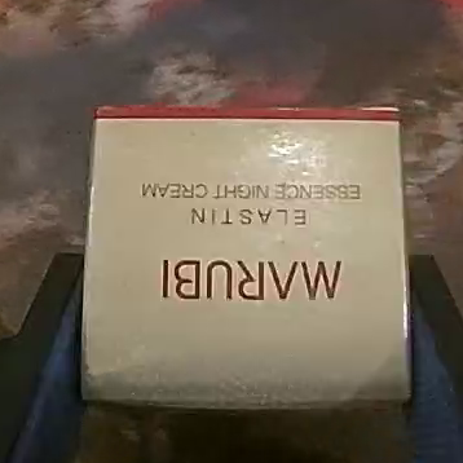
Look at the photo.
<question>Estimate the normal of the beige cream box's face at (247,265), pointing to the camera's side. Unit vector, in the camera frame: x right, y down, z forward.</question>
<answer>(-0.02, -0.27, -0.96)</answer>
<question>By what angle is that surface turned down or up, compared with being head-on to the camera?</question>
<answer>up by 13 deg</answer>
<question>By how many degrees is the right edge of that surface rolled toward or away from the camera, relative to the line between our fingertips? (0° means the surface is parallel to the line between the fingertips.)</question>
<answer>toward by 1 deg</answer>
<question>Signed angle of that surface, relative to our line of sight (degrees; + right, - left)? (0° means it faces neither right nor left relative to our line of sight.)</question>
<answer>0</answer>
